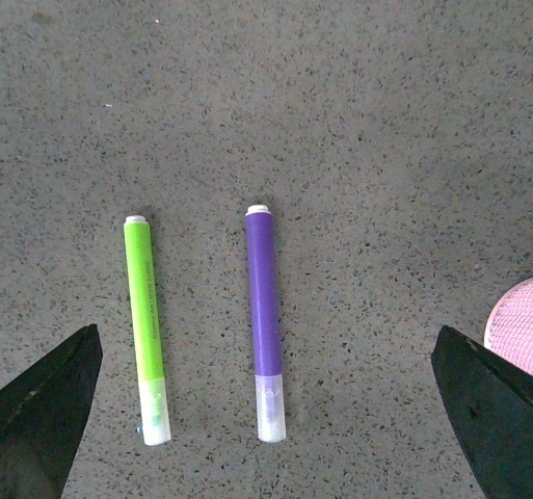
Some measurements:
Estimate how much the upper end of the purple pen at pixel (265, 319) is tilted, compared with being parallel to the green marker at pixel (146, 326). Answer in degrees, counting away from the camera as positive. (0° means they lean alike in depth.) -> 0
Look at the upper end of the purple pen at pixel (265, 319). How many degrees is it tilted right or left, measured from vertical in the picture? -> left by 4°
